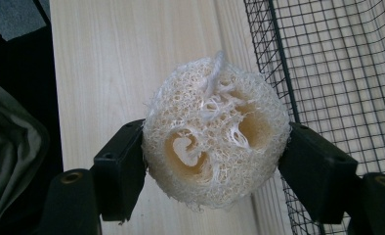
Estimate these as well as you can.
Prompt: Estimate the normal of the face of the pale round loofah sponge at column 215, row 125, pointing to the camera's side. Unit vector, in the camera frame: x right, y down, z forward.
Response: x=0.06, y=0.08, z=-1.00

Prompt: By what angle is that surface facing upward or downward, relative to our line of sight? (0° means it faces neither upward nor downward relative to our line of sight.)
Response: 7 degrees down.

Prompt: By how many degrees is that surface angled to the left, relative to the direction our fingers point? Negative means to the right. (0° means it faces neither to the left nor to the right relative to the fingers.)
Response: -3

